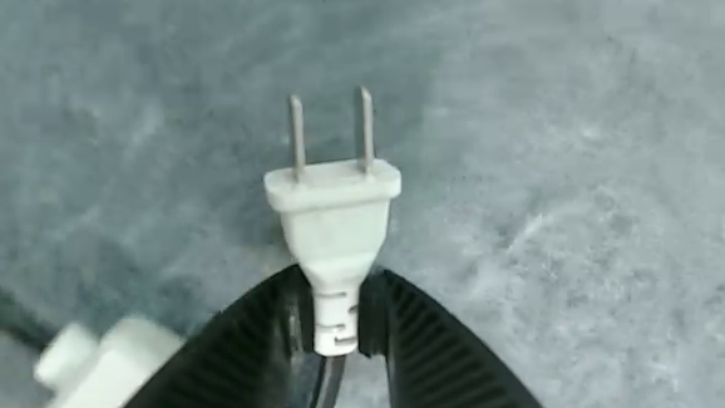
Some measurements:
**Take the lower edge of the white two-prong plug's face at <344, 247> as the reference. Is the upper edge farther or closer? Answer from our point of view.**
closer

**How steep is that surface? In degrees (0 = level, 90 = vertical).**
17 deg

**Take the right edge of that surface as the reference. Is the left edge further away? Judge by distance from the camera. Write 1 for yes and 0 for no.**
0

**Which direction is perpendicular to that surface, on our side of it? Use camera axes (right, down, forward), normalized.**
(0.19, 0.36, -0.91)

